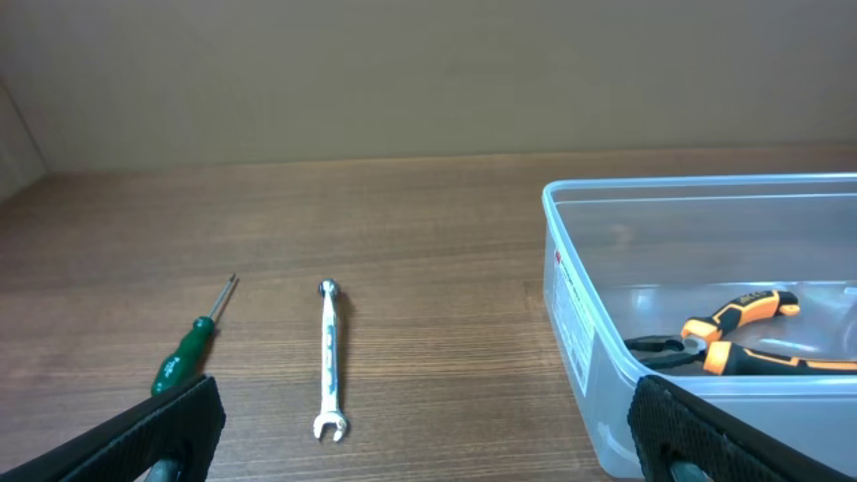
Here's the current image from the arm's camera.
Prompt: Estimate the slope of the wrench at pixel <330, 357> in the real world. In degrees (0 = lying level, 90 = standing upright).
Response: 10 degrees

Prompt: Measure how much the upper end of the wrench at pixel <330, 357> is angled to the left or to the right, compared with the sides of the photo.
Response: 0 degrees

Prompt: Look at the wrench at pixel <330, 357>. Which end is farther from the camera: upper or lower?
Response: Upper

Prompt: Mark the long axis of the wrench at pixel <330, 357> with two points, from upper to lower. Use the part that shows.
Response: <330, 279> and <330, 442>

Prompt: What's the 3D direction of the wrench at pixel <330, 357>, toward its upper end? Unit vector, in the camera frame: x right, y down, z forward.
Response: x=-0.16, y=-0.68, z=0.71

